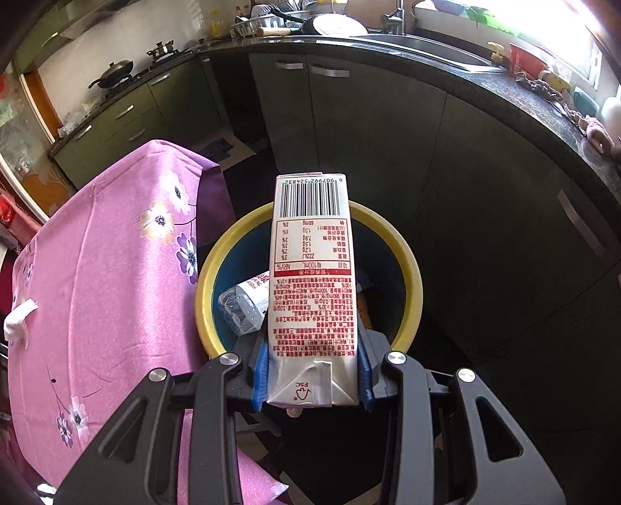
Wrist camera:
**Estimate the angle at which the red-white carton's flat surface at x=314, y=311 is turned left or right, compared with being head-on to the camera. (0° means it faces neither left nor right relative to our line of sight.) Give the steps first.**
Normal (right, down, forward): (-0.05, -0.37, -0.93)
Result: Left by 2°.

